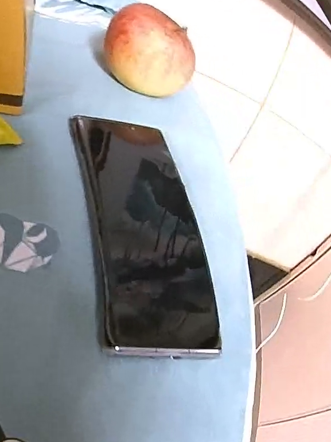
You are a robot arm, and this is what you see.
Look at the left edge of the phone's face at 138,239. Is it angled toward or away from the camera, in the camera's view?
Toward
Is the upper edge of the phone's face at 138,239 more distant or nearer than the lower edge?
More distant
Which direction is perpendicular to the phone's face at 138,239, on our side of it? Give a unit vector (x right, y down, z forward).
[0.38, -0.58, -0.72]
